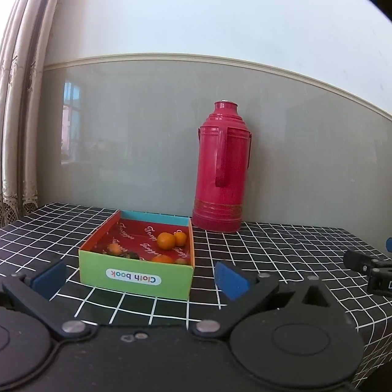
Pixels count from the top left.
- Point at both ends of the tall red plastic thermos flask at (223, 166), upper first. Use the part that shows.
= (226, 101) and (215, 231)
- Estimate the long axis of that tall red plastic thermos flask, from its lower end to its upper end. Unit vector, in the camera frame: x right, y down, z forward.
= x=0.10, y=-0.98, z=-0.19
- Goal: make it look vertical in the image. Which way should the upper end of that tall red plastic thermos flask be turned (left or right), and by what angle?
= Turn it left by 5 degrees.
